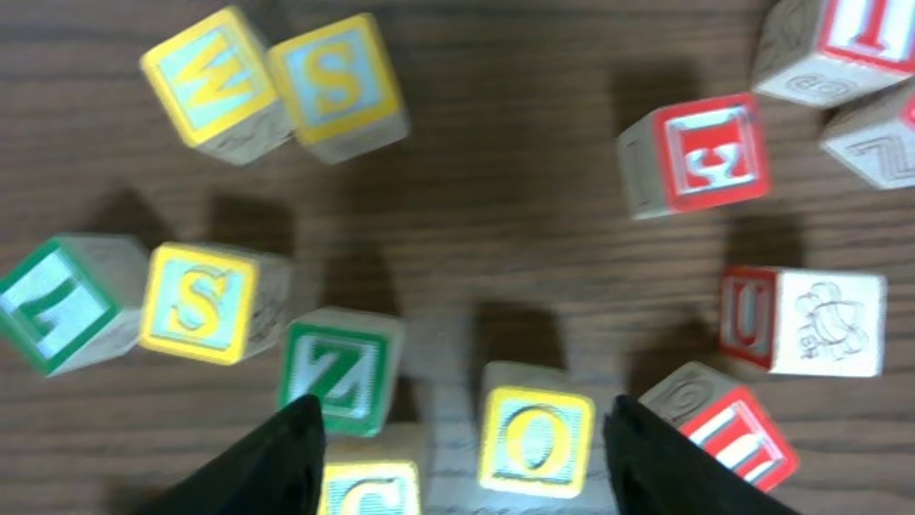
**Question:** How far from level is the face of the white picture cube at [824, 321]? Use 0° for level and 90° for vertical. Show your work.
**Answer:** Normal (right, down, forward): (-0.02, 0.03, -1.00)
Up: (-0.01, 0.00, -1.00)
Result: 2°

